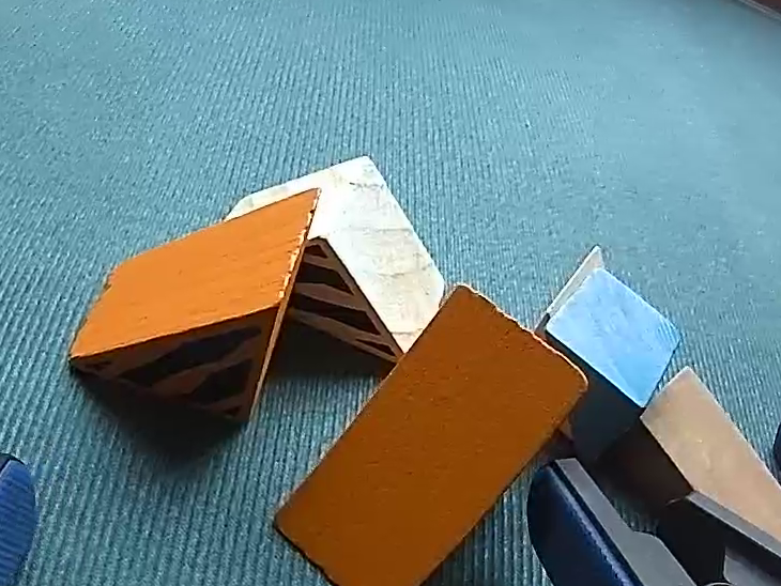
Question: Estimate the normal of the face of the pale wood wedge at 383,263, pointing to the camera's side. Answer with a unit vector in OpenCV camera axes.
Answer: x=0.84, y=-0.17, z=-0.52

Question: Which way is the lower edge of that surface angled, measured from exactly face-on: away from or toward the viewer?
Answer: toward

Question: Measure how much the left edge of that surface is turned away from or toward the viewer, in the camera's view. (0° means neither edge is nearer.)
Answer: 58° toward

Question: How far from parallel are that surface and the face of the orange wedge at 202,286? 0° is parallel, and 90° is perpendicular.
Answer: 88°

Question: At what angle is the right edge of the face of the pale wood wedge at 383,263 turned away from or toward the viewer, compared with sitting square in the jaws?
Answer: 46° away

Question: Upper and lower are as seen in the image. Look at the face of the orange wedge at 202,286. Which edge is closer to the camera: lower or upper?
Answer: lower

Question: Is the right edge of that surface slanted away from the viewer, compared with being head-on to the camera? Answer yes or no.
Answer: no

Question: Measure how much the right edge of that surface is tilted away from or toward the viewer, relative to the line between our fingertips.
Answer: 36° toward

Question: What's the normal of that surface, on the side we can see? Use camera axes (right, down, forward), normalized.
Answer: x=-0.47, y=-0.63, z=-0.62

